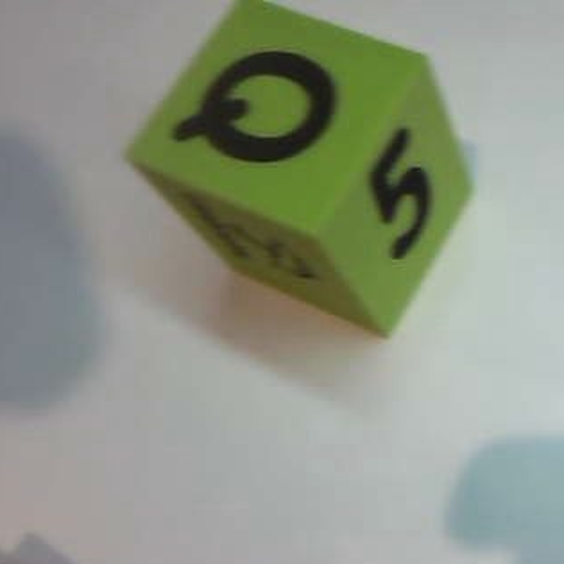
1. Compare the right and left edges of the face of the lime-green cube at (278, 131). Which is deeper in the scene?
the left edge
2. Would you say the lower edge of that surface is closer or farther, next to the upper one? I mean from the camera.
closer
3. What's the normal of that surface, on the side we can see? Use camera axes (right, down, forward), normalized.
(-0.39, -0.46, -0.80)
